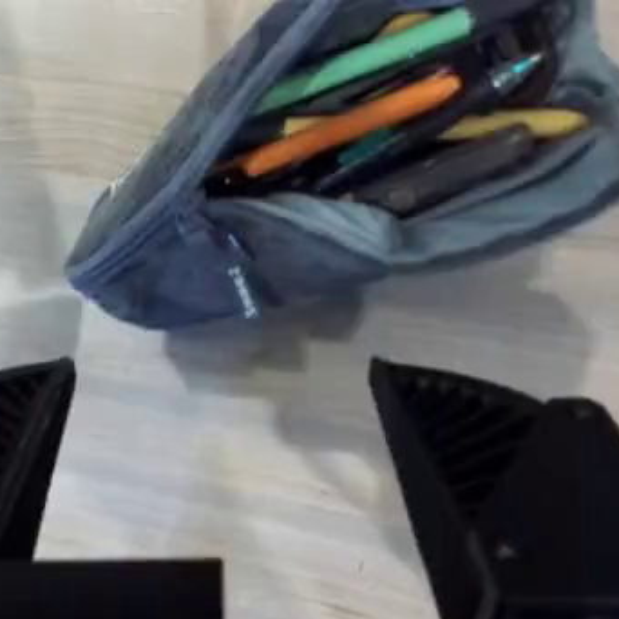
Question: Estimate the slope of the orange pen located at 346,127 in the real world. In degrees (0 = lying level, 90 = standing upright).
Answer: 8°

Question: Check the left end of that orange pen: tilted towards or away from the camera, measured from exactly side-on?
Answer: Away

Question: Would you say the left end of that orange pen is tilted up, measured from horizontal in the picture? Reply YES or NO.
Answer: NO

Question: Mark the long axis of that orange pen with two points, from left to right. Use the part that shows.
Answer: 241,169 and 460,81

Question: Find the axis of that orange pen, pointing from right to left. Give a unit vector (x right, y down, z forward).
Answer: (-0.92, 0.27, 0.29)

